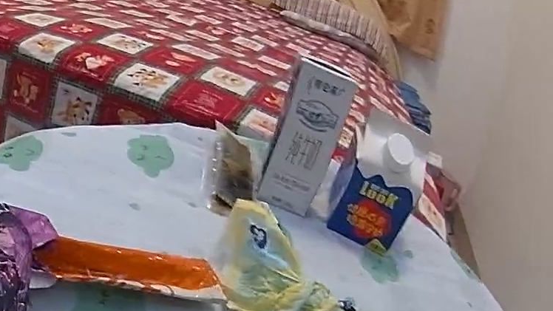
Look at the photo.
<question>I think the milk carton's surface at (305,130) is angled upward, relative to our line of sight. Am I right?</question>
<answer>Nope.</answer>
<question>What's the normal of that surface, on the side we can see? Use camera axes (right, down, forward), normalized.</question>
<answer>[0.03, 0.38, -0.92]</answer>
